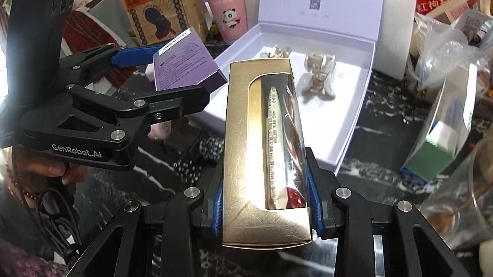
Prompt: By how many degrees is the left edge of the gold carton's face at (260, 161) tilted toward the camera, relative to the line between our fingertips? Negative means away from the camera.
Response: -4

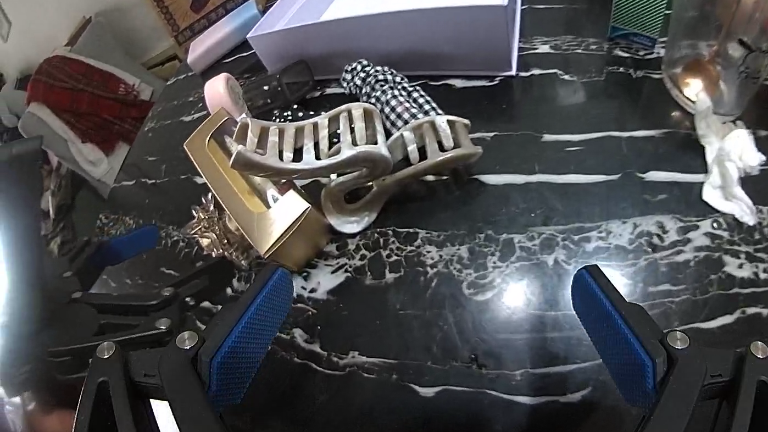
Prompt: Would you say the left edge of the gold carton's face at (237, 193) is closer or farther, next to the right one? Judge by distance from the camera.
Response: Farther

